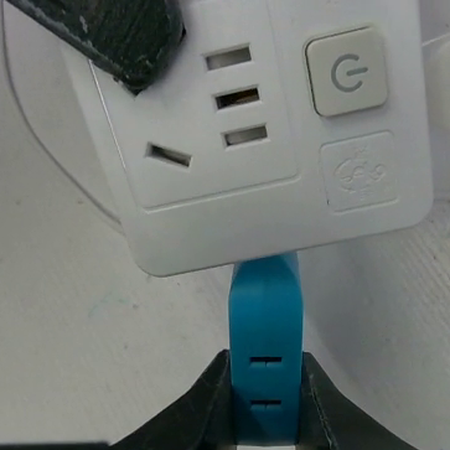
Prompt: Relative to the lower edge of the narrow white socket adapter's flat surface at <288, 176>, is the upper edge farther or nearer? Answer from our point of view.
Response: Nearer.

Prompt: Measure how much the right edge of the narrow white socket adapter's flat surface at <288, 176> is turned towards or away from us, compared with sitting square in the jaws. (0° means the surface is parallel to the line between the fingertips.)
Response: 0°.

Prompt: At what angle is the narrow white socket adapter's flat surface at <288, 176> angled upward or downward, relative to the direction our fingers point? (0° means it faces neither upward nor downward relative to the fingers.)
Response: 24° up.

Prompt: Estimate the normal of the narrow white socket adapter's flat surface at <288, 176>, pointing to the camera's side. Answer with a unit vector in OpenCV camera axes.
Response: x=-0.10, y=0.28, z=-0.95

